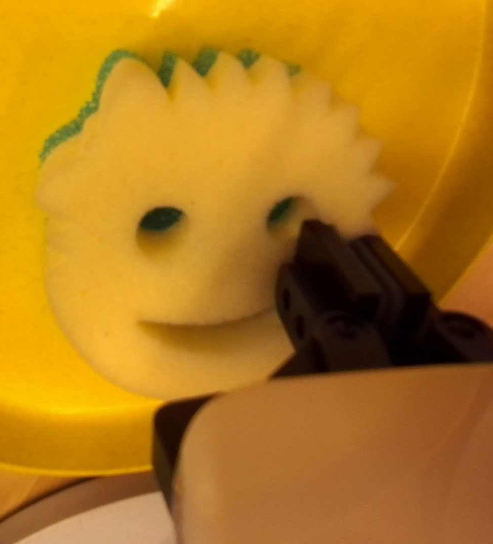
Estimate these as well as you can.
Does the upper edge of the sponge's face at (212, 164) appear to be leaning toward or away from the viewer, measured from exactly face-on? toward the viewer
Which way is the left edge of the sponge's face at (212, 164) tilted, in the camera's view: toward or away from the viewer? toward the viewer
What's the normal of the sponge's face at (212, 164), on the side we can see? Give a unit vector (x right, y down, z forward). [0.35, 0.46, -0.81]
